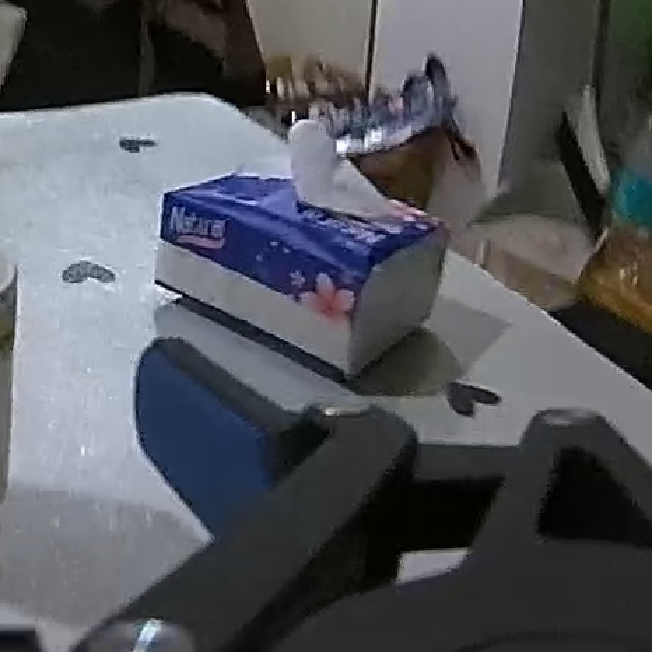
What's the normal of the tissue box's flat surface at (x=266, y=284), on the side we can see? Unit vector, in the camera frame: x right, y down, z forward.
x=-0.53, y=0.31, z=-0.79
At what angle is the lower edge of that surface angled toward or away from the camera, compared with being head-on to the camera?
20 degrees away from the camera
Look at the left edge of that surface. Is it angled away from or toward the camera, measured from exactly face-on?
away from the camera
